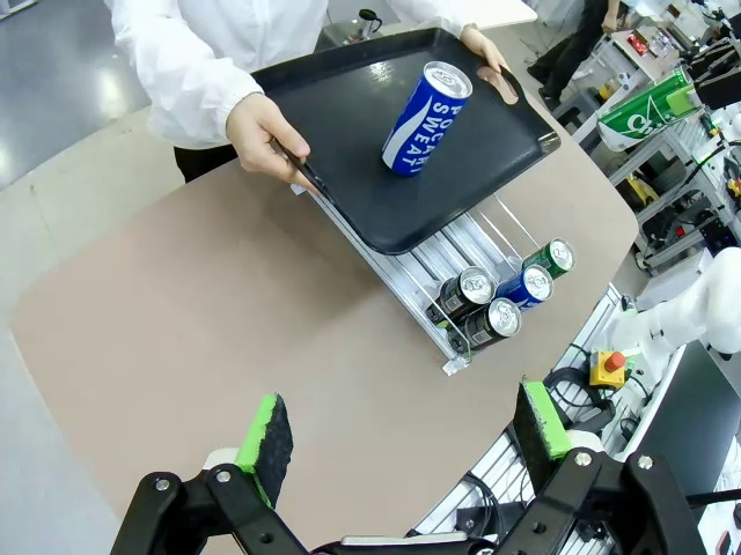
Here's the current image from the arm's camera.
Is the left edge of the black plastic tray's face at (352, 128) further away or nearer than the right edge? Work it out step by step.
Normal (right, down, forward): [0.25, -0.36, -0.90]
Result: Nearer
